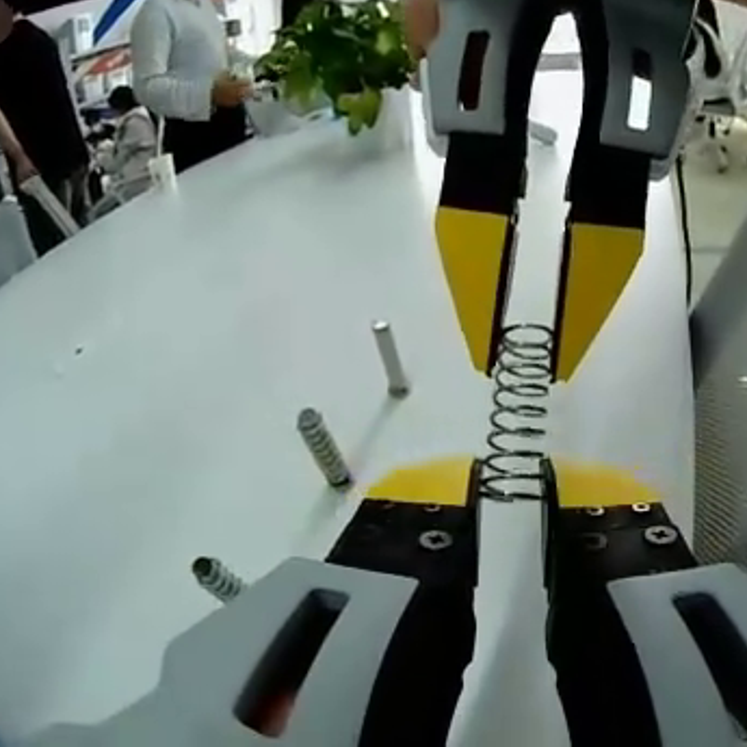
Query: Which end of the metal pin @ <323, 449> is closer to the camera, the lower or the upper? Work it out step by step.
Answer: Ends: lower <345, 487>; upper <303, 410>
Axis, upper to lower (right, down, forward): x=0.23, y=0.74, z=0.64
Result: upper
